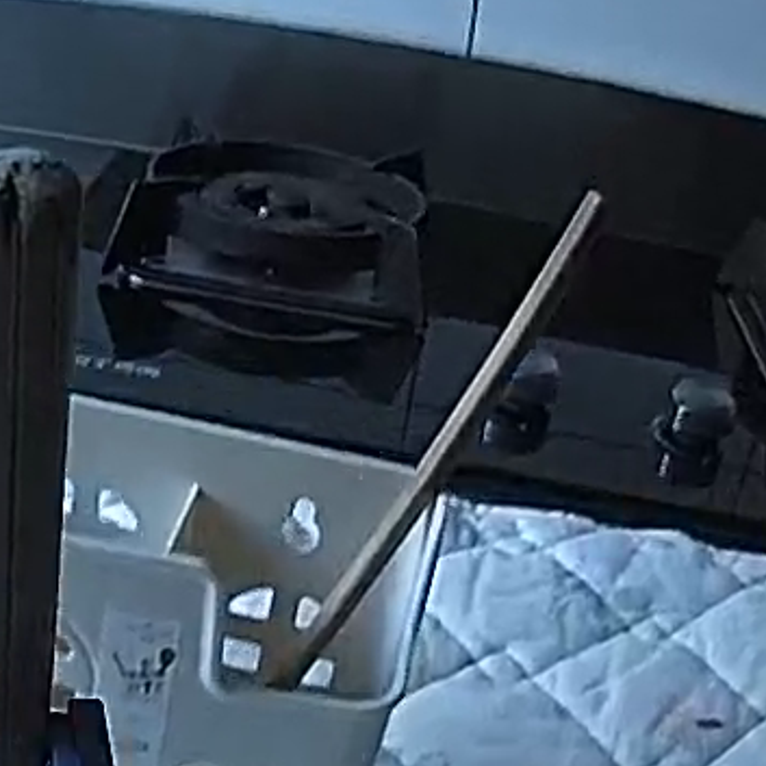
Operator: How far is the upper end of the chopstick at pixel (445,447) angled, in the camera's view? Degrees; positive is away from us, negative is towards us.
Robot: -5
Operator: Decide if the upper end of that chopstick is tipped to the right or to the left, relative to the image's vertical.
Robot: right
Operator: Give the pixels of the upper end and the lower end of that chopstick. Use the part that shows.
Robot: (601,194) and (277,693)
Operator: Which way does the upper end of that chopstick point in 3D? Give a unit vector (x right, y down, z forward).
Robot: (0.54, -0.84, -0.07)
